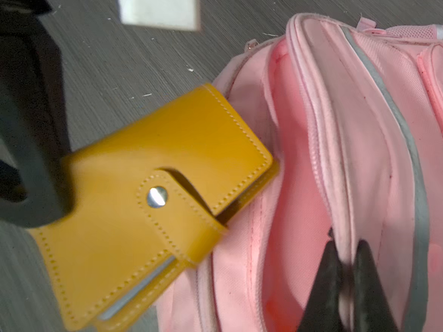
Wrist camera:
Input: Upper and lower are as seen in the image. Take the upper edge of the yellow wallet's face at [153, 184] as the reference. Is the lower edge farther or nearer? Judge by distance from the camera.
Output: nearer
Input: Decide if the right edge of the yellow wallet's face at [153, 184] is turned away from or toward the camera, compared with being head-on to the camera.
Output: toward the camera
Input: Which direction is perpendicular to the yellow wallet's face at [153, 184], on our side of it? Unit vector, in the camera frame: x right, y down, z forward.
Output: x=-0.22, y=-0.26, z=-0.94
